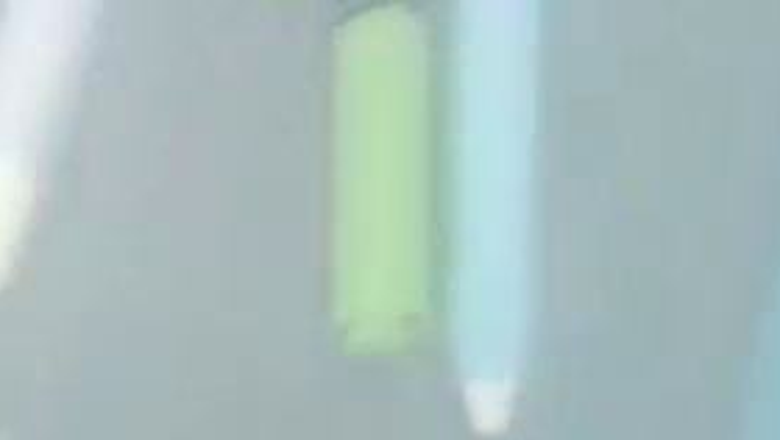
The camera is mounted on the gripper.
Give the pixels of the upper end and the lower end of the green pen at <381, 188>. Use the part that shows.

<386, 8> and <376, 352>

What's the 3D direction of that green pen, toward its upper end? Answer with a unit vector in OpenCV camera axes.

[-0.01, -0.99, 0.15]

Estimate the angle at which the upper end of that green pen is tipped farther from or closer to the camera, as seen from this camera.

10 degrees farther

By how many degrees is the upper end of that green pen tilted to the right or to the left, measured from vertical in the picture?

2 degrees right

